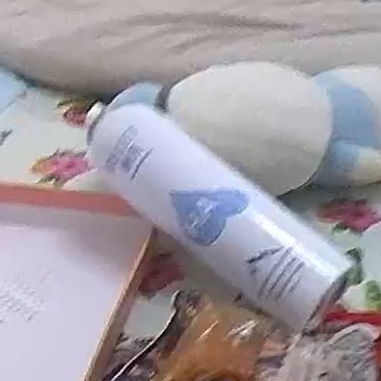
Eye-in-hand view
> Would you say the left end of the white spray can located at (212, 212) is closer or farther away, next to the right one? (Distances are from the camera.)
Farther away.
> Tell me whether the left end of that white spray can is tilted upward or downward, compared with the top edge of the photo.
Upward.
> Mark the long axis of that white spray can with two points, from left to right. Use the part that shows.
(98, 117) and (330, 308)
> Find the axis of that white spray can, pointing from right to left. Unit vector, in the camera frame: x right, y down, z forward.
x=-0.71, y=-0.57, z=0.42
